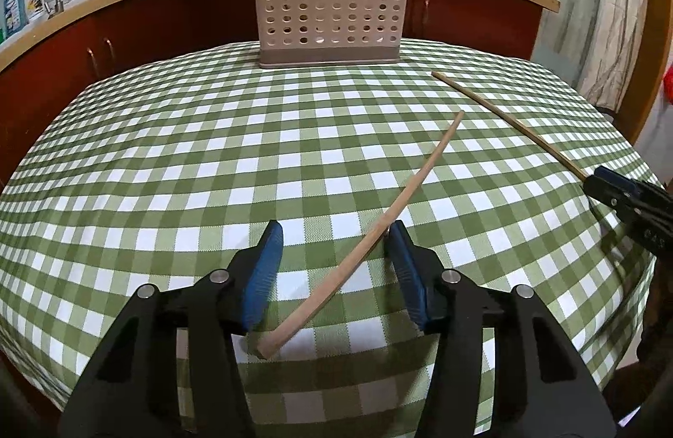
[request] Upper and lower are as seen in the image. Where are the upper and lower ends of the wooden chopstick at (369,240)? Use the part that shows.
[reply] (464,112) and (260,354)
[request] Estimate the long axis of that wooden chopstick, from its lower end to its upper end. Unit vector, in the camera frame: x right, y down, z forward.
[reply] (0.62, -0.62, 0.48)
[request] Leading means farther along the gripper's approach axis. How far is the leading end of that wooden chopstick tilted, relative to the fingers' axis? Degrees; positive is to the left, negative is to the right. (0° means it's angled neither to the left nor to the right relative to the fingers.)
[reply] -42
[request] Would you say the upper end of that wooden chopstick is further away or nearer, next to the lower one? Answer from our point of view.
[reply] further away
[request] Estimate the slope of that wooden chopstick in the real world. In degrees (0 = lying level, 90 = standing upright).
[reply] 1°
